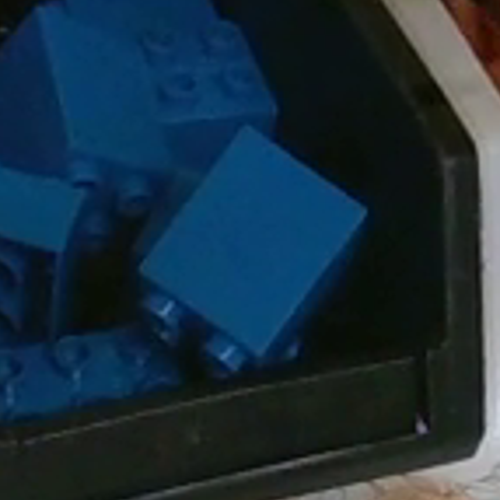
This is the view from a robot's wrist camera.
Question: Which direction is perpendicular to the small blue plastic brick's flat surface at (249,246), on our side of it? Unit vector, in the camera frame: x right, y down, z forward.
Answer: x=0.06, y=-0.27, z=-0.96

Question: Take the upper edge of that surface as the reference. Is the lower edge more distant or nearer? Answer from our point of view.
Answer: Nearer

